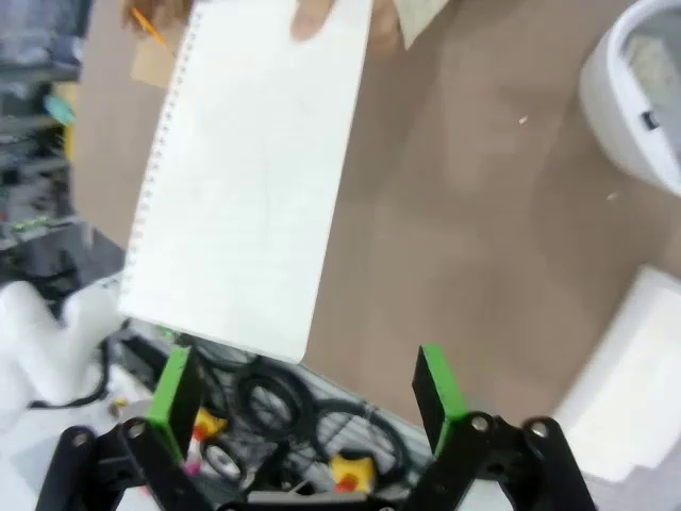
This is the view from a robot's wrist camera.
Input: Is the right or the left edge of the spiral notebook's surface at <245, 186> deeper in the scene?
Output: left
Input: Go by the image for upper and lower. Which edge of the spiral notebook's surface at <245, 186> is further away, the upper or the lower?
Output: upper
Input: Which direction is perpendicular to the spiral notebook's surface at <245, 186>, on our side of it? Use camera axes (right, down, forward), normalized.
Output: (-0.13, -0.11, -0.98)
